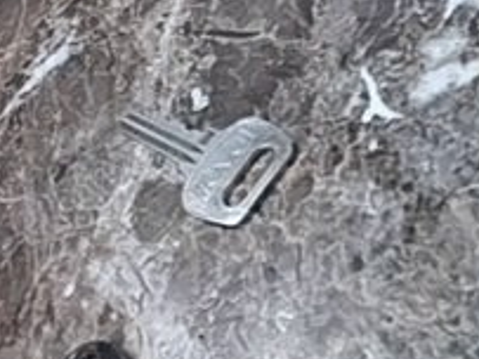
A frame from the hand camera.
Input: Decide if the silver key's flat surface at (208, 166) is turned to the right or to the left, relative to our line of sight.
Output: Left.
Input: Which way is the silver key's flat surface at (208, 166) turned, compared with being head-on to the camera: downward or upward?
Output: Up.
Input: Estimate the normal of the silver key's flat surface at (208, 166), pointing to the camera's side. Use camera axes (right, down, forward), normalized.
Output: x=-0.49, y=-0.57, z=-0.67
